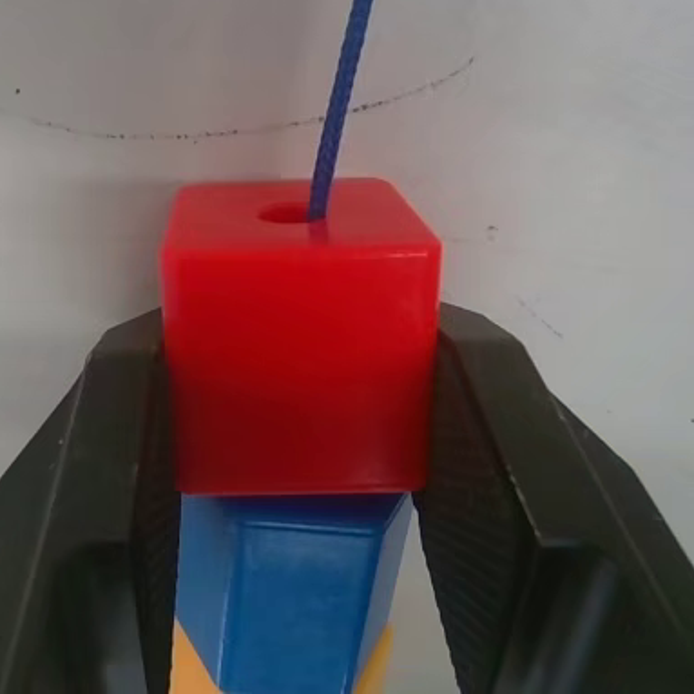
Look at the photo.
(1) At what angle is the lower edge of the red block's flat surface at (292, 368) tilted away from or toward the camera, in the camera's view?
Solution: Away from the camera by 26 degrees
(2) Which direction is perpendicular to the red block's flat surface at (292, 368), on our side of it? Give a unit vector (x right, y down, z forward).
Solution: (0.13, 0.40, -0.91)
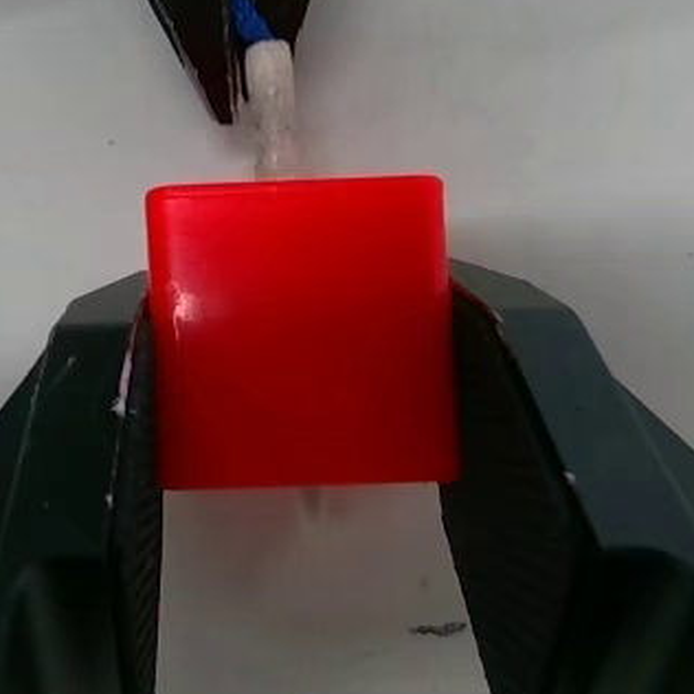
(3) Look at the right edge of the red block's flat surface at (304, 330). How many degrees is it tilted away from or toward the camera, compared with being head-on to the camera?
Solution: Away from the camera by 1 degree
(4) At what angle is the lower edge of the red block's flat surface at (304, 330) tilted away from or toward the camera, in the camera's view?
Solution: Away from the camera by 1 degree
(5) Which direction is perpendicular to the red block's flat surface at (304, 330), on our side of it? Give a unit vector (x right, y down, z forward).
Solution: (0.06, 0.03, -1.00)
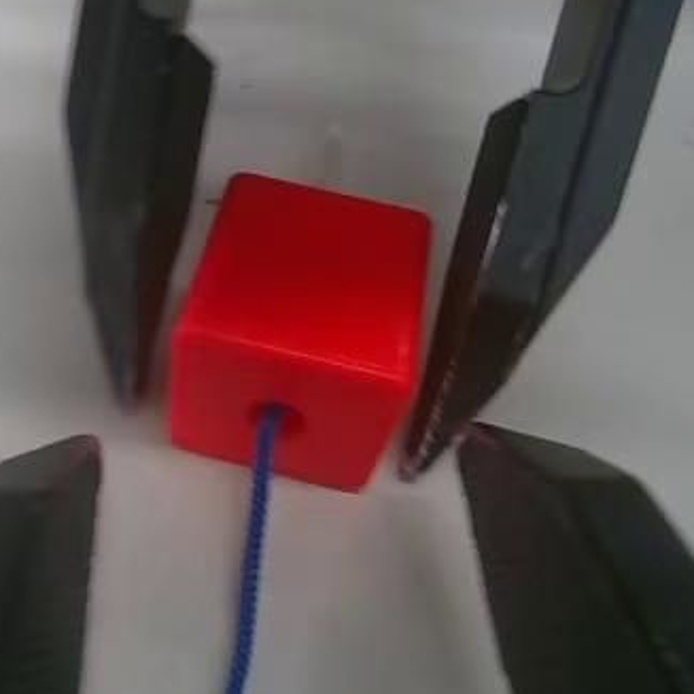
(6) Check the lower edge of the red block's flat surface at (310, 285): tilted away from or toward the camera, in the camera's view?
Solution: Toward the camera
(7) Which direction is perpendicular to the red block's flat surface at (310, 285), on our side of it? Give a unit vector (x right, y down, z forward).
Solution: (0.16, -0.63, -0.76)
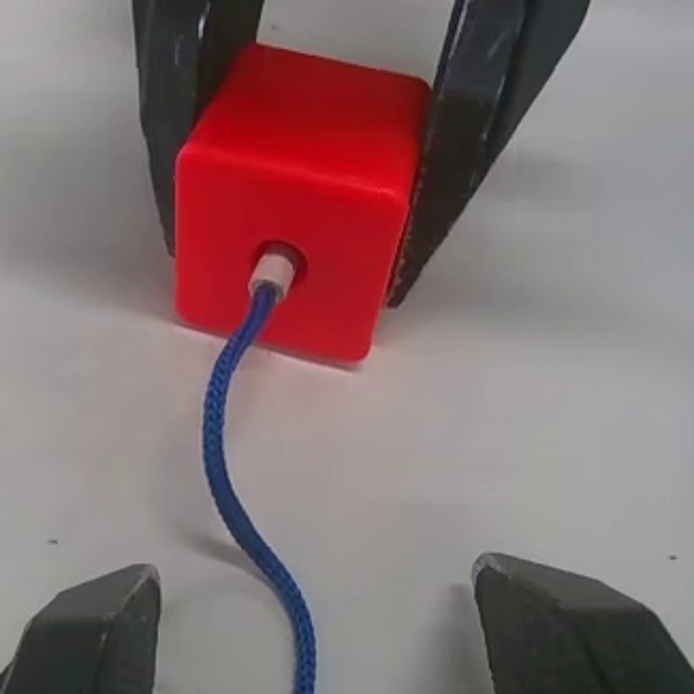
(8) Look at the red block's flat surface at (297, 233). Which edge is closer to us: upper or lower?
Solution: The upper edge
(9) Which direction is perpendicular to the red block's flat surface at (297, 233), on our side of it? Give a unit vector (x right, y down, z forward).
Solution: (-0.17, 0.62, -0.77)
